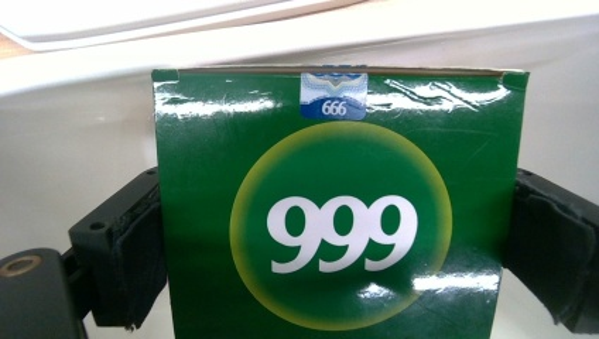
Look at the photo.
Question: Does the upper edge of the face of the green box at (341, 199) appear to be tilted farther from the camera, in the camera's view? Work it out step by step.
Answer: Normal (right, down, forward): [0.05, 0.18, -0.98]
Result: no

